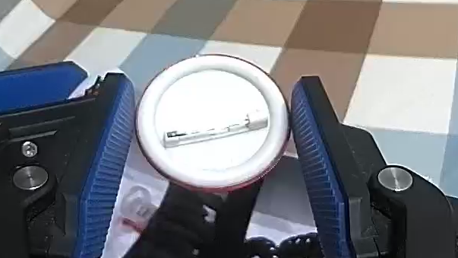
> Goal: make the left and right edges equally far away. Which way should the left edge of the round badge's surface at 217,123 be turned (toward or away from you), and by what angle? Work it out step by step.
Normal (right, down, forward): x=0.00, y=-0.30, z=-0.95
Result: turn it toward me by 1 degree
